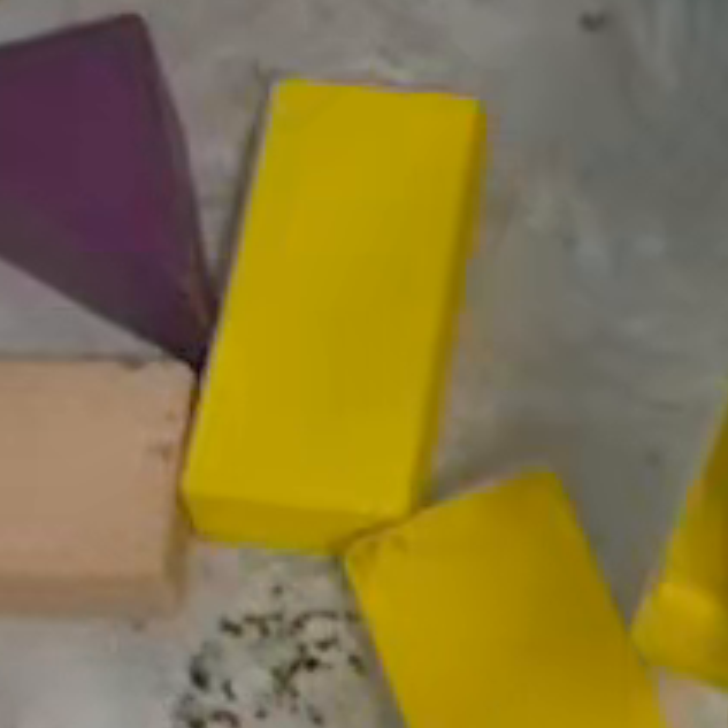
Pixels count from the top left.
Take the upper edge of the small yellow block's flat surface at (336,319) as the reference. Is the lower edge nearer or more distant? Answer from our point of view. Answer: Nearer
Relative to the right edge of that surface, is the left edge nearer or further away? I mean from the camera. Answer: Further away
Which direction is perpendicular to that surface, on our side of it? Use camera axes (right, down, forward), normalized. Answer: x=-0.13, y=-0.44, z=-0.89
